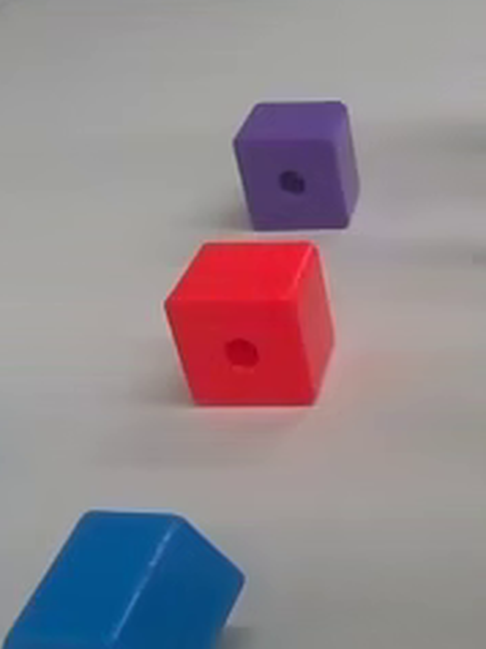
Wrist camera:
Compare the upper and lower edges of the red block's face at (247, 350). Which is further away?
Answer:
The lower edge
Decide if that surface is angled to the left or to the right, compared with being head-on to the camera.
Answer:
To the left
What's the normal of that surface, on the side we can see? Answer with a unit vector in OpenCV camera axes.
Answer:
[-0.26, 0.51, -0.82]
